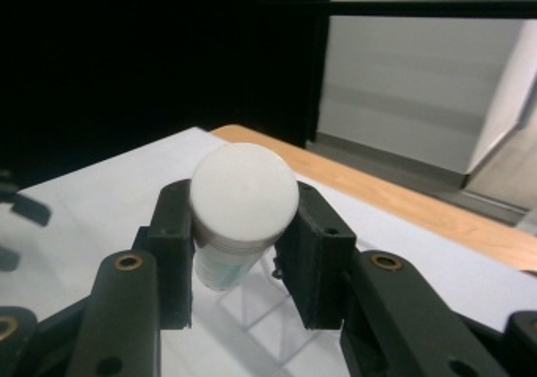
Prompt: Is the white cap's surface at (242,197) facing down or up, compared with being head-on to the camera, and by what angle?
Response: Up by 18°

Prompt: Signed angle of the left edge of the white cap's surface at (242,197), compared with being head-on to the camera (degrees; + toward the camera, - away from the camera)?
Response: 6

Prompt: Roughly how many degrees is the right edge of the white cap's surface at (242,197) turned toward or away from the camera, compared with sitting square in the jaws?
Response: Toward the camera by 1°

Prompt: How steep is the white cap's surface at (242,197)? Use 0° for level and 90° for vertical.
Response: 40°

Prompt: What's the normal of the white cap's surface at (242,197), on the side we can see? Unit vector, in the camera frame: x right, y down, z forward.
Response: [0.16, -0.33, -0.93]

